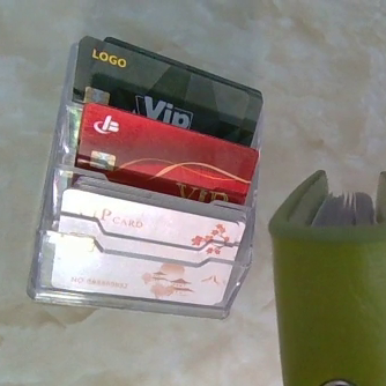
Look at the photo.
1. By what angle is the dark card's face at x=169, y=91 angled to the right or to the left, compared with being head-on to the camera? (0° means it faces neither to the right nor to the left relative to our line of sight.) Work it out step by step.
Normal (right, down, forward): [0.15, 0.22, -0.96]
Result: 6° right
